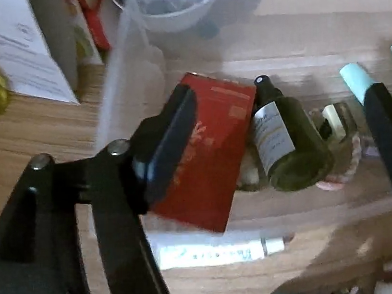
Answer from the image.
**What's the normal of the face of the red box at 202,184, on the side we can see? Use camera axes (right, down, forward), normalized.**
(0.03, -0.74, -0.67)

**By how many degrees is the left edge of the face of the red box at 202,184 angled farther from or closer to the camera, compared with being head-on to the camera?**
Closer by 2 degrees.

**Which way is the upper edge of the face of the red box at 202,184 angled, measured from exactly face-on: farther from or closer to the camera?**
Farther.

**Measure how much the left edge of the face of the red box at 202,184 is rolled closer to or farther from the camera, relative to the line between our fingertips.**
Closer by 9 degrees.

